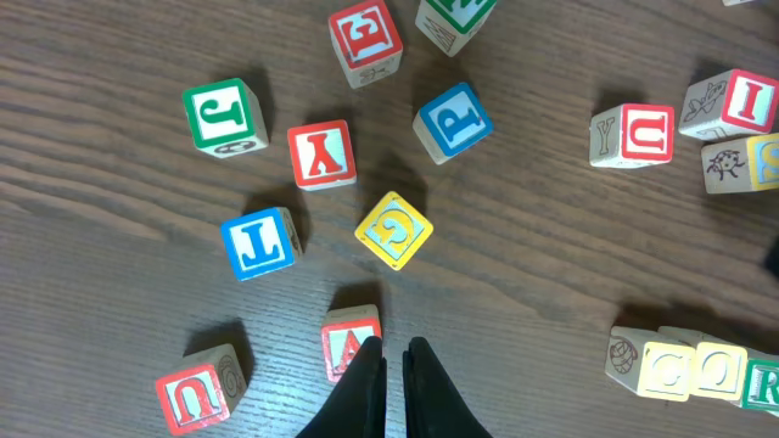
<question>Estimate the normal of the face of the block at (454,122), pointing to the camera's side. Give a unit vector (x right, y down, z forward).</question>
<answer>(0.06, 0.02, -1.00)</answer>
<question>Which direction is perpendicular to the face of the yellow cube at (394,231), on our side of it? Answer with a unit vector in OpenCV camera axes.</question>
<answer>(0.07, 0.02, -1.00)</answer>
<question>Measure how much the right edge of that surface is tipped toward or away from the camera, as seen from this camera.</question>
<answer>Away from the camera by 5 degrees.</answer>
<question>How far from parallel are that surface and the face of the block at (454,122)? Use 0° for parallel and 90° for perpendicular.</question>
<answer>1 degree.</answer>
